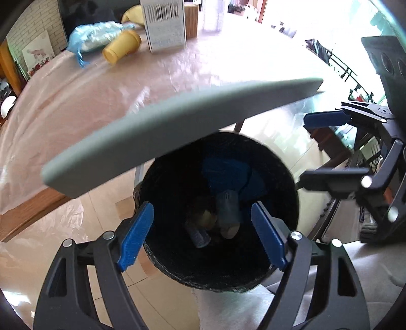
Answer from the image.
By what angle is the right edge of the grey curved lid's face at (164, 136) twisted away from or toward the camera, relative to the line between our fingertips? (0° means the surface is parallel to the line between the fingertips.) away by 30 degrees
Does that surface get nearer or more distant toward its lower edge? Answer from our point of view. more distant
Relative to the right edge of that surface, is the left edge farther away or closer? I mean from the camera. closer
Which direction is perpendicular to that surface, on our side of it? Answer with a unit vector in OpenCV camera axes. x=0.50, y=0.78, z=-0.38
